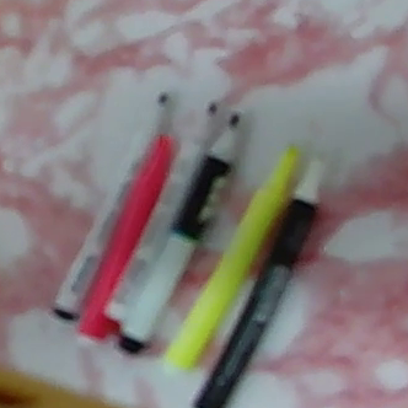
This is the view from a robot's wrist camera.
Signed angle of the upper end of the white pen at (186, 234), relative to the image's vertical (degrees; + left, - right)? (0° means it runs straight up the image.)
-26
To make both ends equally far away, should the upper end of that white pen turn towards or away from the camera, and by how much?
turn it 6° towards the camera
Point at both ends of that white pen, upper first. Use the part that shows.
(239, 113) and (124, 350)
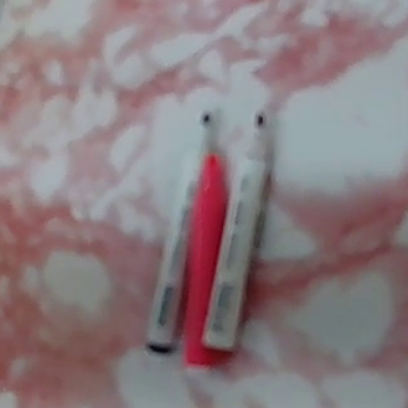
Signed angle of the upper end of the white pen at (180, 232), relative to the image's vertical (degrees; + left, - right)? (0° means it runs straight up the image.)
-11
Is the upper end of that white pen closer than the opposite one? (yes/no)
no
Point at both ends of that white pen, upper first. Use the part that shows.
(204, 111) and (156, 352)
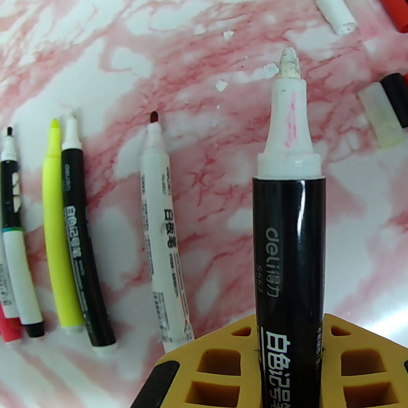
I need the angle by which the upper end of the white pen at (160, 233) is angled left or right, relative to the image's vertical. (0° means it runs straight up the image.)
6° left
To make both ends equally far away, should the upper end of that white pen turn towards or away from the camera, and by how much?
turn it 6° towards the camera
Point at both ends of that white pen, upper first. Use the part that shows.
(154, 111) and (180, 350)
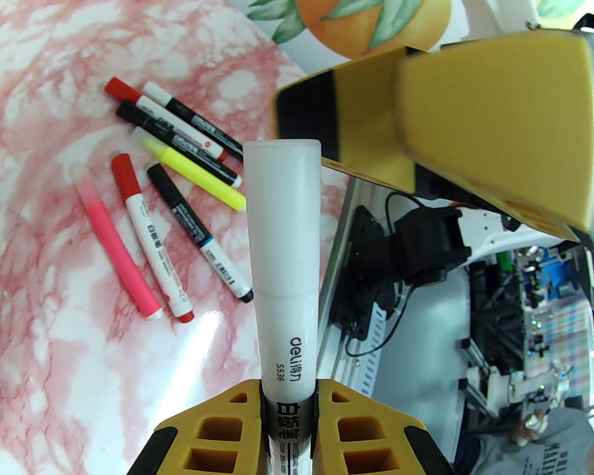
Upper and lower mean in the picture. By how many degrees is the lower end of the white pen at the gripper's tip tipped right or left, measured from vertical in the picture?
2° right
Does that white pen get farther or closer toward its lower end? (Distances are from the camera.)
farther
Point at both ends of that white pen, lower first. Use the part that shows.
(292, 474) and (281, 140)
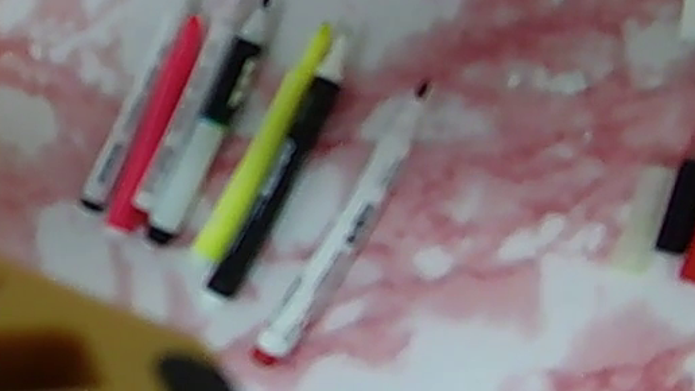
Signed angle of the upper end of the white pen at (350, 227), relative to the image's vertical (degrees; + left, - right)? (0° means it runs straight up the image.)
-29
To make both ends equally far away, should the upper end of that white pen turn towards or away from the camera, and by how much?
turn it 7° away from the camera
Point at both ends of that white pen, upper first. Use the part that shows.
(424, 81) and (264, 365)
